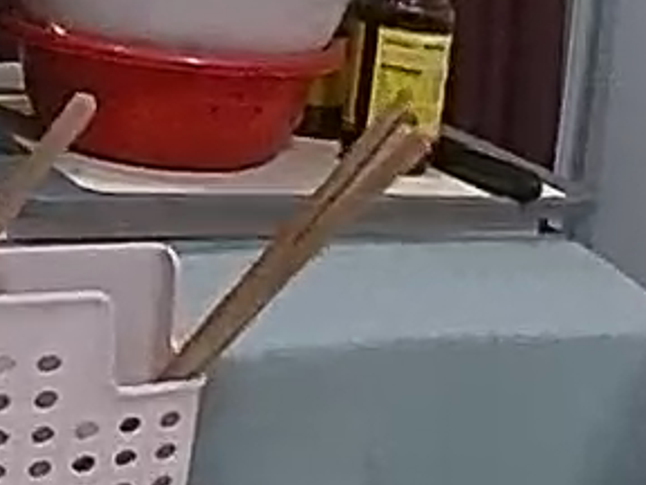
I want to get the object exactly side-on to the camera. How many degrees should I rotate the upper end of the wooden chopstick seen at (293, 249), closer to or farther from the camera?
turn it farther from the camera by 18 degrees
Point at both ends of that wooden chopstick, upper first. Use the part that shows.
(413, 117) and (169, 378)
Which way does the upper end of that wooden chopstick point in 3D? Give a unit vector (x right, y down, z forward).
x=0.66, y=-0.69, z=-0.29
